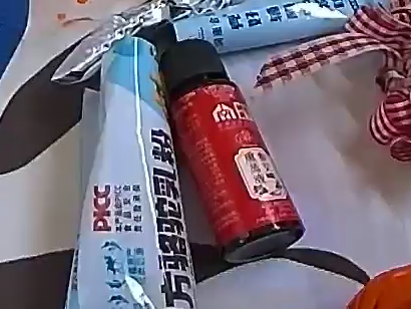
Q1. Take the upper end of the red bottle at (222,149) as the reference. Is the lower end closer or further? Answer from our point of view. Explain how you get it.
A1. Ends: lower (269,255); upper (179,41)
Axis, upper to lower (right, down, forward): [0.31, 0.85, -0.42]
Result: closer

